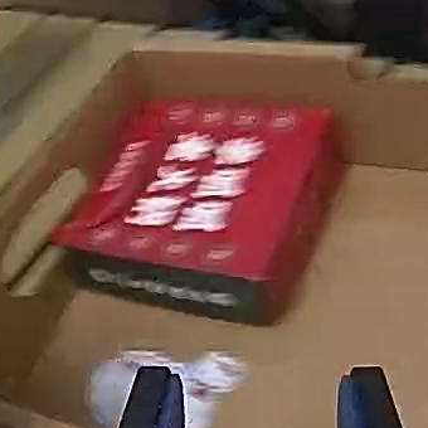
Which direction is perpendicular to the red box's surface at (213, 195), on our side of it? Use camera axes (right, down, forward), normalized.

x=-0.24, y=-0.67, z=-0.70

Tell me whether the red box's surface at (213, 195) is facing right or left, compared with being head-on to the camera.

left

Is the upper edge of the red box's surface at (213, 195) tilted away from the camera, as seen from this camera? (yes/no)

yes

